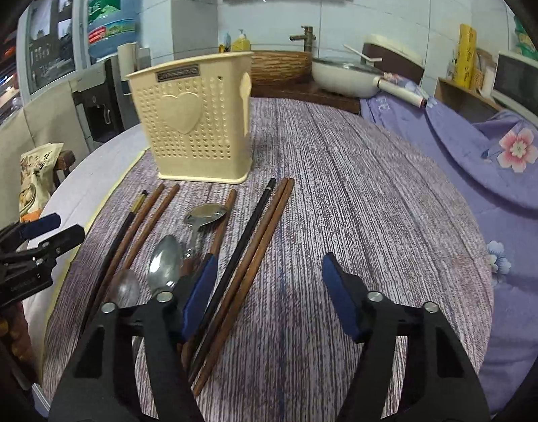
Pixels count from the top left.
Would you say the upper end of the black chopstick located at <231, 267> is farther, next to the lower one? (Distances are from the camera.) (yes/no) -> Yes.
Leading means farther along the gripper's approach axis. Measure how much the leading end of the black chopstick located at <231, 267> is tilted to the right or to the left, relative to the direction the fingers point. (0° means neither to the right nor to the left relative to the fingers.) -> 19° to the right.
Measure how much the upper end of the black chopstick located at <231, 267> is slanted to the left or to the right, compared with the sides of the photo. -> 25° to the right.
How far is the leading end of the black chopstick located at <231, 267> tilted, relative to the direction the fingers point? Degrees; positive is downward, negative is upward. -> -28
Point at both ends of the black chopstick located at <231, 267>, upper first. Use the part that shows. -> <274, 178> and <190, 354>
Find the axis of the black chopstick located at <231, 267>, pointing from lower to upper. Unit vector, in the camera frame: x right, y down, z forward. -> [0.30, -0.68, 0.67]
